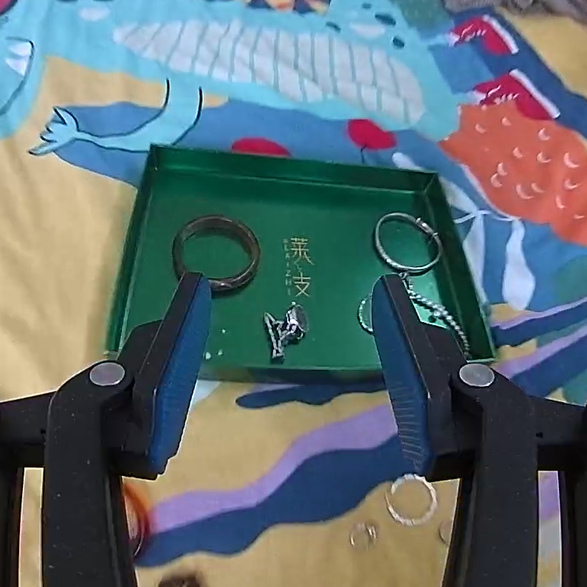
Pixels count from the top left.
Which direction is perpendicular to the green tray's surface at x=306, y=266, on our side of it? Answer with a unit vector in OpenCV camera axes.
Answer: (0.17, -0.51, -0.85)
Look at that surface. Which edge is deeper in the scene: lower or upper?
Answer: Upper
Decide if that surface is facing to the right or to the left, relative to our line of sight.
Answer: Right
